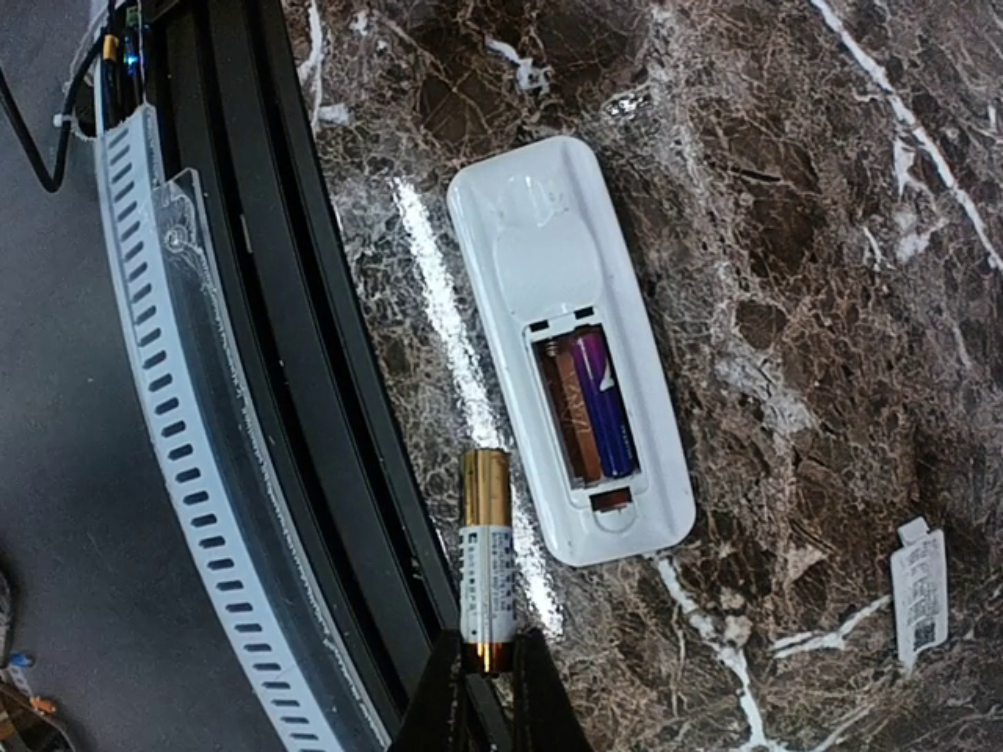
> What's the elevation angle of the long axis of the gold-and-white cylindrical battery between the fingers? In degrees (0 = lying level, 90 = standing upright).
28 degrees
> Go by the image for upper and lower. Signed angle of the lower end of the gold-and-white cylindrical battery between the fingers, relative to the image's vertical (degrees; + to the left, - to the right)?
-1
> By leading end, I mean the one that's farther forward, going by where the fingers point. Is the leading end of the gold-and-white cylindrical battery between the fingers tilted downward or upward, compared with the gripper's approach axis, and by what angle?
41 degrees up
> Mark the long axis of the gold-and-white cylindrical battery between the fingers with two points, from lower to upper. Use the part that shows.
<490, 676> and <487, 448>
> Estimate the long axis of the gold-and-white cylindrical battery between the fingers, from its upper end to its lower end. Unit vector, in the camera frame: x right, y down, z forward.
(0.02, 0.91, -0.41)
